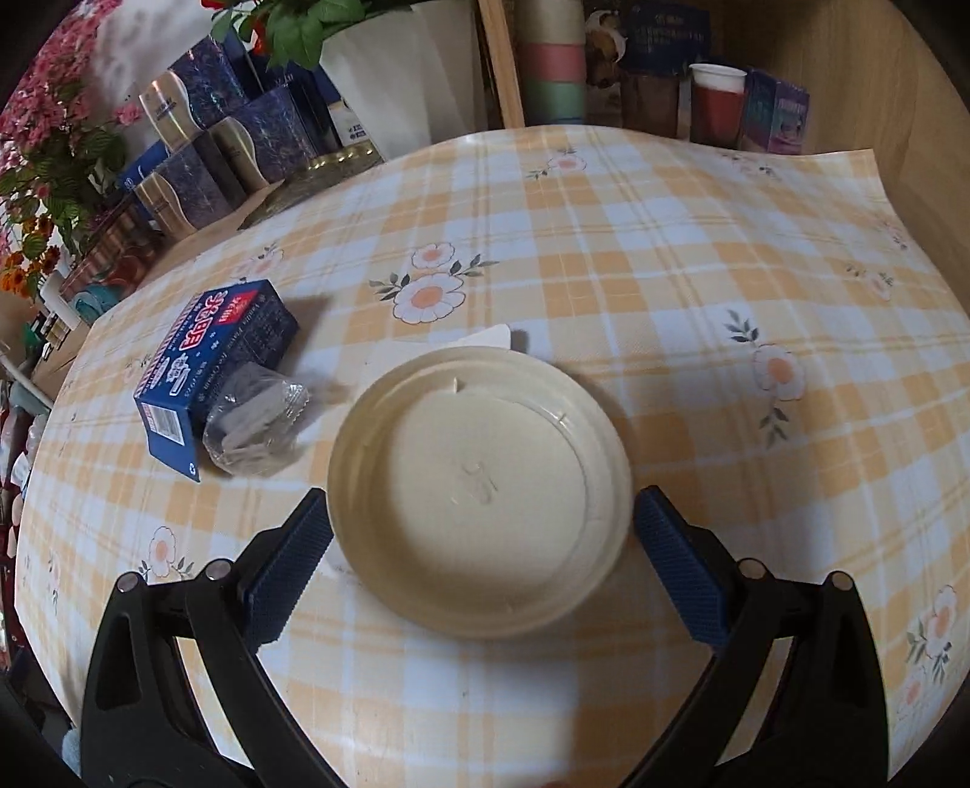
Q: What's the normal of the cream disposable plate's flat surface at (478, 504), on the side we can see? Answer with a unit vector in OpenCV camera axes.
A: (-0.11, -0.45, -0.88)
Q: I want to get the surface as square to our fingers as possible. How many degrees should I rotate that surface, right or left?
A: turn it right by 8 degrees
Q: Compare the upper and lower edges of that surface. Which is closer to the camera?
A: the lower edge
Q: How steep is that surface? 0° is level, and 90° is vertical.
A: 7 degrees
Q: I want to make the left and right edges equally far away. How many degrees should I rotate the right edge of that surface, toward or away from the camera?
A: turn it away from the camera by 7 degrees
